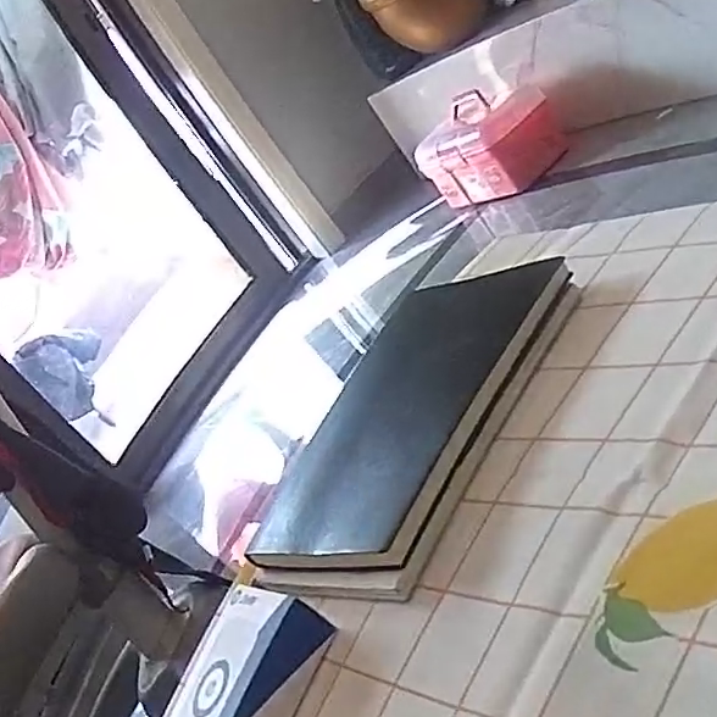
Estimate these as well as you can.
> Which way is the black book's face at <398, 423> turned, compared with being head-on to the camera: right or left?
Left
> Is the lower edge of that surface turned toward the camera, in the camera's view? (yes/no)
Yes
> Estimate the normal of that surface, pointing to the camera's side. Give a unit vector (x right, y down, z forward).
[-0.61, -0.70, -0.38]
